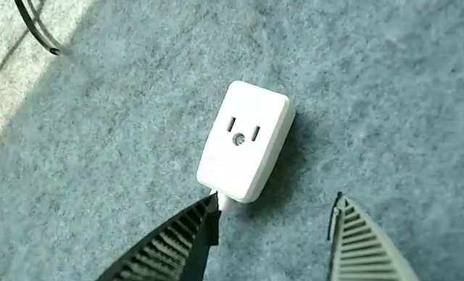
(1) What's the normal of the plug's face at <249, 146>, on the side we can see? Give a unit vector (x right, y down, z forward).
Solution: [-0.37, -0.11, -0.92]
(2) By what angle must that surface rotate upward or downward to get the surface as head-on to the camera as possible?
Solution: Turn it 6 degrees down.
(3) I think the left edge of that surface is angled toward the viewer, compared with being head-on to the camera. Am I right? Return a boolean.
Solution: False
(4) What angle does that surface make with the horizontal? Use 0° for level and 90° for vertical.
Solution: 1 degree.
